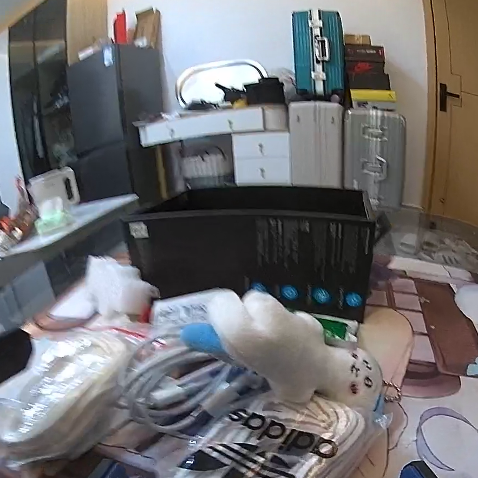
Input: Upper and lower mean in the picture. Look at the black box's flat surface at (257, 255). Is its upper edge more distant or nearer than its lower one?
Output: nearer
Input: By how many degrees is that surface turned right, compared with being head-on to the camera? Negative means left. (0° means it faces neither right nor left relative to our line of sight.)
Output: -15
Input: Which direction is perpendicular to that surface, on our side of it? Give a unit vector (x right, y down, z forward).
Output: [-0.29, 0.31, -0.91]
